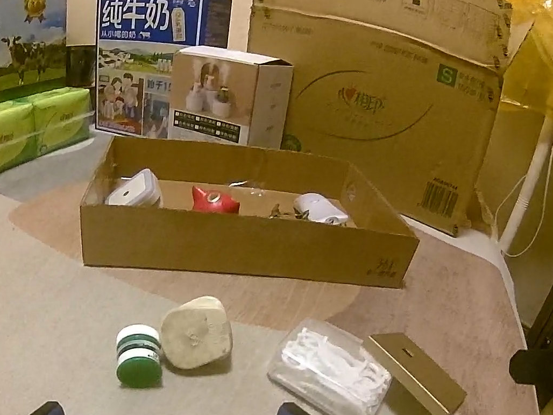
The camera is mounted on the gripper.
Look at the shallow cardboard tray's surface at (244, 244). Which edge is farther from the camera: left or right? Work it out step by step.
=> Normal (right, down, forward): (0.20, 0.48, -0.85)
Result: Right
